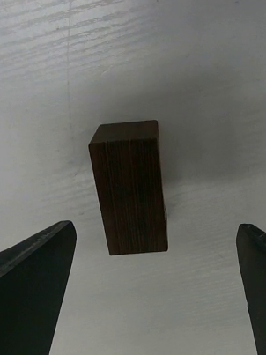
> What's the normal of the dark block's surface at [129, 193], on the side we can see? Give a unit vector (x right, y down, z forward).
(-0.08, 0.40, -0.91)
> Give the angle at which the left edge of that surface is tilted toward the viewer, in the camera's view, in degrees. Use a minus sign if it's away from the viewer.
-6
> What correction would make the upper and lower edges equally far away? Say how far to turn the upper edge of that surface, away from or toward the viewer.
Turn it away from the viewer by 26°.
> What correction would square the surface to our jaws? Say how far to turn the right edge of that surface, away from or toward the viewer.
Turn it toward the viewer by 1°.
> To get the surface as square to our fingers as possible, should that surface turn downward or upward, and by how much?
Turn it down by 25°.
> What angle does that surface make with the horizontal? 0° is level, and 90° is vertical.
1°.
